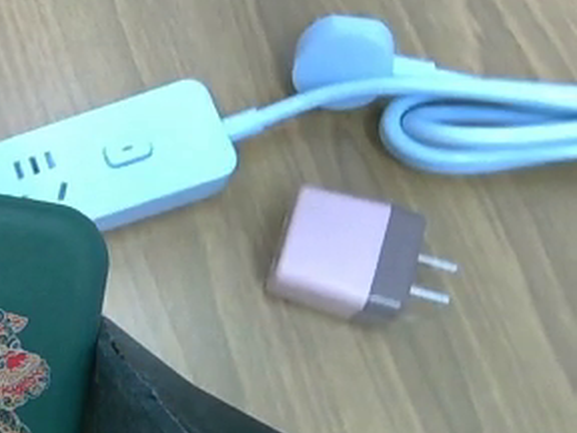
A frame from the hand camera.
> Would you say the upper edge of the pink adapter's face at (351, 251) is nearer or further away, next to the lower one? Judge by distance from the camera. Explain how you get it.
Normal (right, down, forward): x=0.19, y=-0.31, z=-0.93
Result: further away
